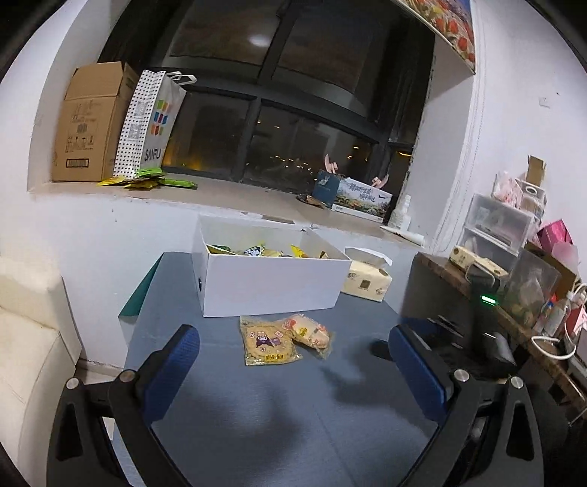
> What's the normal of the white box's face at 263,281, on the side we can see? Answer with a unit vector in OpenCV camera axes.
(0.44, 0.42, -0.80)
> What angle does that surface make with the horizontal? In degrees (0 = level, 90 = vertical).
89 degrees.
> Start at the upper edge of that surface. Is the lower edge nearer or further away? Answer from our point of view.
Further away.
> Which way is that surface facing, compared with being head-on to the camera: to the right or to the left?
Right.
